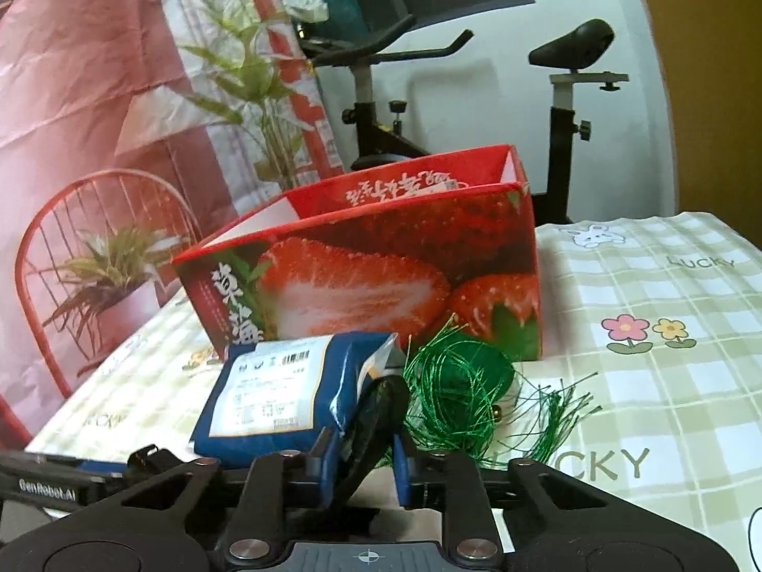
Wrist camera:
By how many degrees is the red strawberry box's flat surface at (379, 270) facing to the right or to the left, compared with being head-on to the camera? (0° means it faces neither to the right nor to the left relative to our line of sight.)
19 deg to the left

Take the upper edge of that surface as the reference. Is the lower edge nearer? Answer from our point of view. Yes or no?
No

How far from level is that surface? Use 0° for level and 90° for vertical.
90 deg

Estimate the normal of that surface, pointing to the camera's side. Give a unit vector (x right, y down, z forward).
(-0.29, 0.46, -0.84)

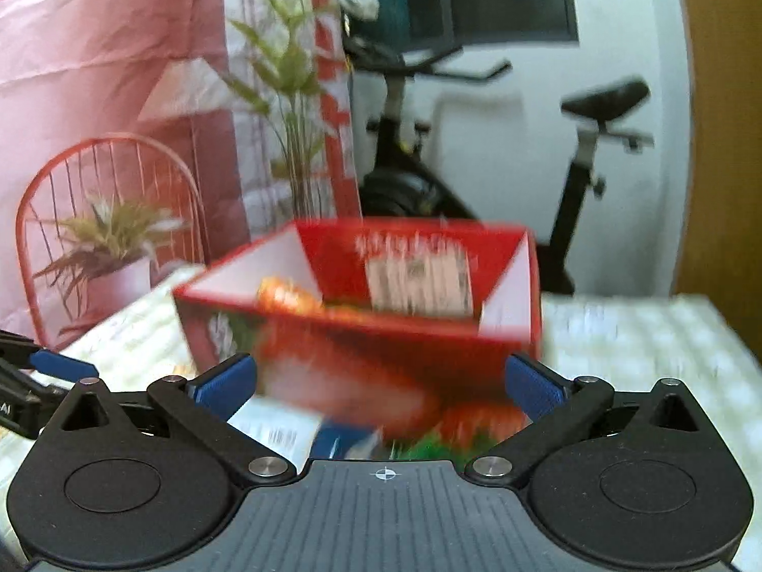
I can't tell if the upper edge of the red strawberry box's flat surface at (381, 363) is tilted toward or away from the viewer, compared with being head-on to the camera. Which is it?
Toward the viewer

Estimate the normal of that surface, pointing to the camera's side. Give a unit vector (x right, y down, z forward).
(-0.34, 0.40, -0.85)

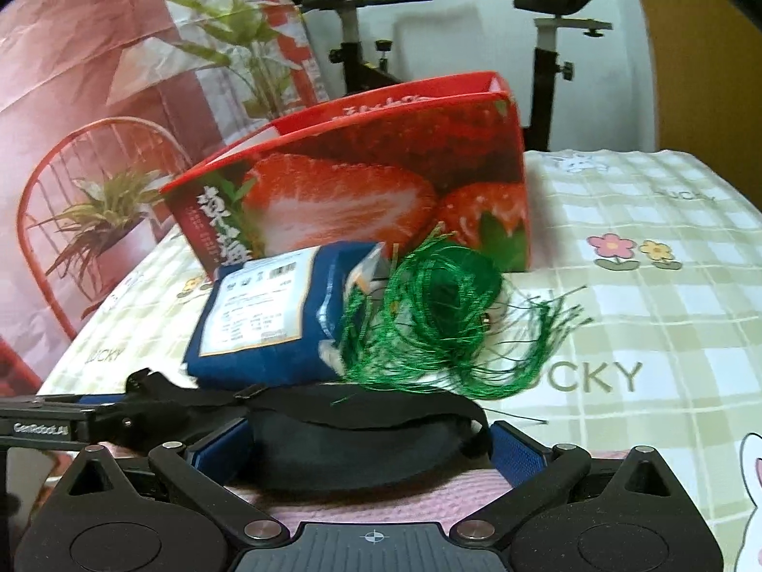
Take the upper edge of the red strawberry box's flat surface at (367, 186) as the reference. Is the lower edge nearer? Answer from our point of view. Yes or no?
No

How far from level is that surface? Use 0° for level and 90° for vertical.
90 deg

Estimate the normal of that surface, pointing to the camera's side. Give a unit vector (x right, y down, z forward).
(-0.26, 0.61, -0.75)

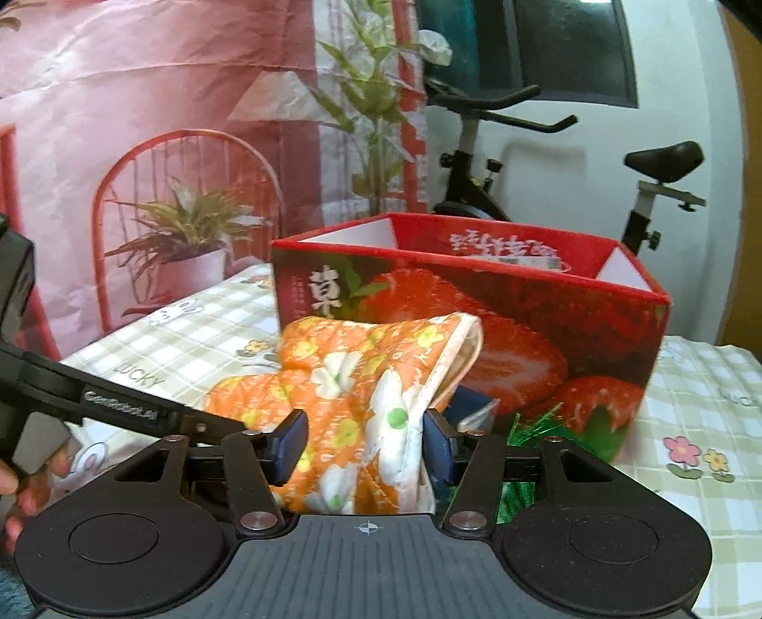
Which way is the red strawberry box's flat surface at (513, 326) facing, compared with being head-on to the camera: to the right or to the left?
To the left

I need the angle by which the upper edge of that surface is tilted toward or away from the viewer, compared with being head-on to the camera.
22 deg toward the viewer

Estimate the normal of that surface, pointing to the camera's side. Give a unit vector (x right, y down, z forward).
(-0.48, 0.33, -0.81)

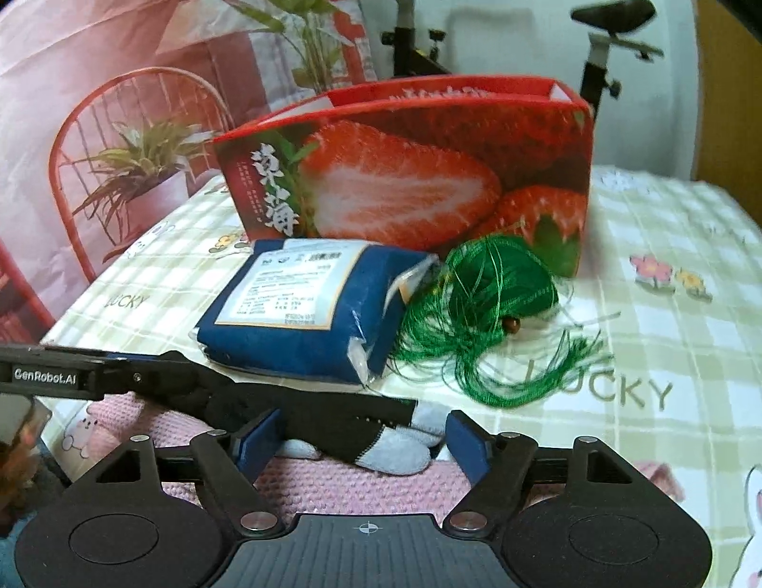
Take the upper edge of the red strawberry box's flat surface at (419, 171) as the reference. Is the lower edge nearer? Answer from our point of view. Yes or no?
No

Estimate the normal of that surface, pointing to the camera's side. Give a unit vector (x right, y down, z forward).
(-0.37, 0.62, -0.69)

